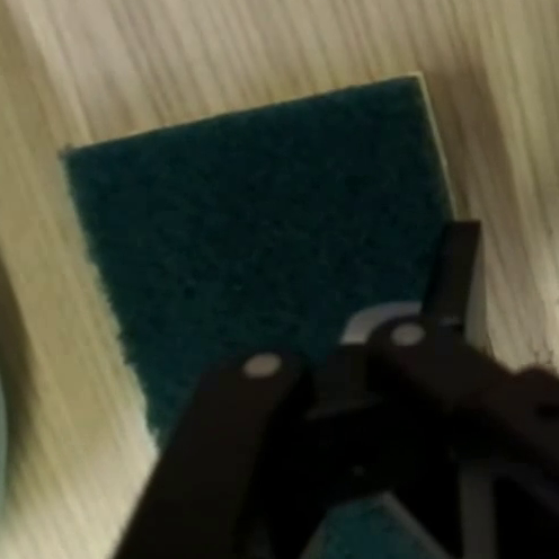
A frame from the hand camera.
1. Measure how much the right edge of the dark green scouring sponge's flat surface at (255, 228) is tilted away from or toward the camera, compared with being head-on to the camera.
toward by 18°
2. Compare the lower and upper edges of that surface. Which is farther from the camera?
lower
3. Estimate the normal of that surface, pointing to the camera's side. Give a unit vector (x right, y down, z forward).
x=-0.27, y=0.31, z=-0.91
